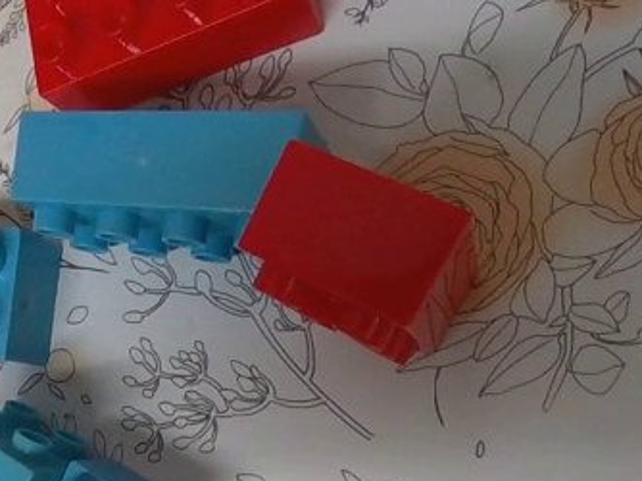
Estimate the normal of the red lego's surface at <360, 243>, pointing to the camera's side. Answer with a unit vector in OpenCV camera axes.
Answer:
x=-0.21, y=-0.23, z=-0.95
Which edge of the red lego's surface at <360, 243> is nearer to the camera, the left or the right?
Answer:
Right
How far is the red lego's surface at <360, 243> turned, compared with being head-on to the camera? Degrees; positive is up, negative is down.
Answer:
13
